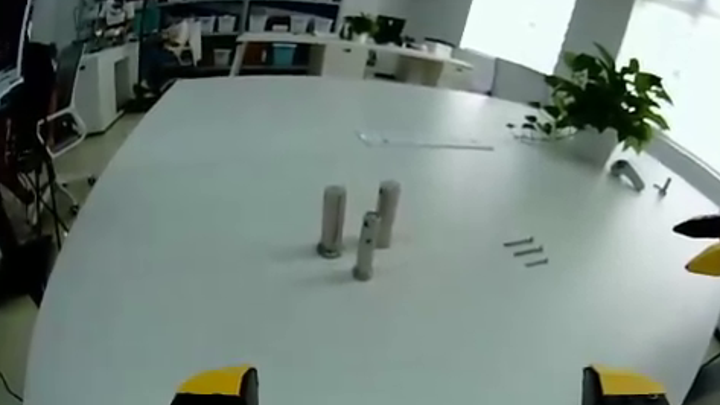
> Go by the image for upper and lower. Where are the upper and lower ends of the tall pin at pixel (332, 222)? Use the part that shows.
(336, 185) and (329, 258)
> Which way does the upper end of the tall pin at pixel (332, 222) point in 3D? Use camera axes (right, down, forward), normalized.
[0.13, -0.86, -0.50]
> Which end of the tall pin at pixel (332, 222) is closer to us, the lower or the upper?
upper
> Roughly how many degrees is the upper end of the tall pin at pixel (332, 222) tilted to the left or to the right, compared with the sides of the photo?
5° right
